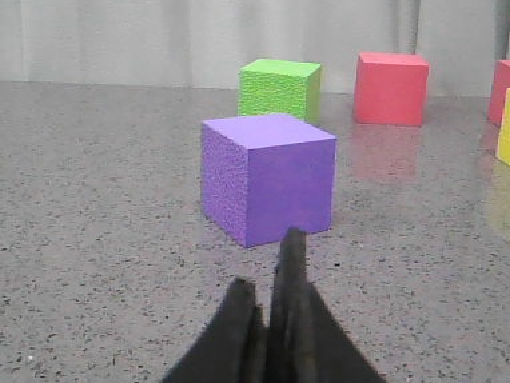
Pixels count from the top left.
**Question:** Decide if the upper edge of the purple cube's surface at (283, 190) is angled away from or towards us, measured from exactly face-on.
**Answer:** towards

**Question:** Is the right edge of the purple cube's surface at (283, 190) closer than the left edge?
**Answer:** nope

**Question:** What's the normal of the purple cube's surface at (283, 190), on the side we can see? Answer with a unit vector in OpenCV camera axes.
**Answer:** (0.48, 0.34, -0.80)

